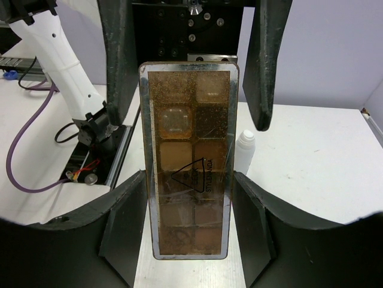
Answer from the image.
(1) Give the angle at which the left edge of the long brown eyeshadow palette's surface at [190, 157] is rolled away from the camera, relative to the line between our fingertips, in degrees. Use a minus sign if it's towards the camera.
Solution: -1
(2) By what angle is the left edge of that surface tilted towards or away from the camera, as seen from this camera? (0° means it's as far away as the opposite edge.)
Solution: 0°.
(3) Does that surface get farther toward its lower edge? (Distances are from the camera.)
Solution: Yes.
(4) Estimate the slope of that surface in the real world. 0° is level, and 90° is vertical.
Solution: 60°.
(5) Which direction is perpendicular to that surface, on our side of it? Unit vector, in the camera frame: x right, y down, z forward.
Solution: (0.01, 0.31, -0.95)
